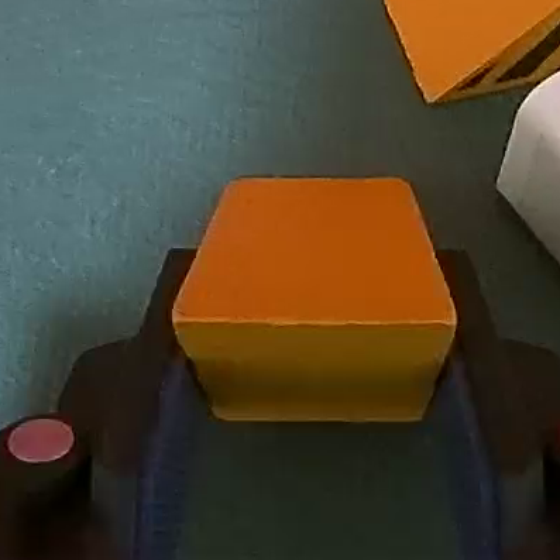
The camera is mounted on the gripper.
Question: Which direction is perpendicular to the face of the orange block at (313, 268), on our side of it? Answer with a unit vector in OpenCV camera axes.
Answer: [-0.02, -0.86, -0.51]

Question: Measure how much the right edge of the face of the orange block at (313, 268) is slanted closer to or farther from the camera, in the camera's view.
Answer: 0°

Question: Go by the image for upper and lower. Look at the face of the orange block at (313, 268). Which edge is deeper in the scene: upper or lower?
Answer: the upper edge

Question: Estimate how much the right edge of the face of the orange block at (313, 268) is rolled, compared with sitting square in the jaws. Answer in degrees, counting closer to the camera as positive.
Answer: 0

